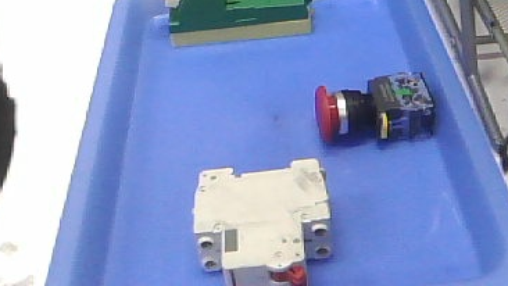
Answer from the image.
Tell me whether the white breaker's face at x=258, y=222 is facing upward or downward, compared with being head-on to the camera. upward
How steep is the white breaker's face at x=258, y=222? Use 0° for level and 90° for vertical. 2 degrees
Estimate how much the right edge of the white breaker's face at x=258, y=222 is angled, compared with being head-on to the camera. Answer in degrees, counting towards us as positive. 6
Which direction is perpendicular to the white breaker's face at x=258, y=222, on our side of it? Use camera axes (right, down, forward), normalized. [-0.09, -0.67, -0.74]
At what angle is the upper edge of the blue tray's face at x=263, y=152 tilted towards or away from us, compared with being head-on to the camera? 42 degrees away from us
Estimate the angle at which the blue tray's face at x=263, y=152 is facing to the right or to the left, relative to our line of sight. 8 degrees to the left
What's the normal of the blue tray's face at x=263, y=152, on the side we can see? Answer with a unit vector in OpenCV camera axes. [-0.11, -0.68, -0.73]
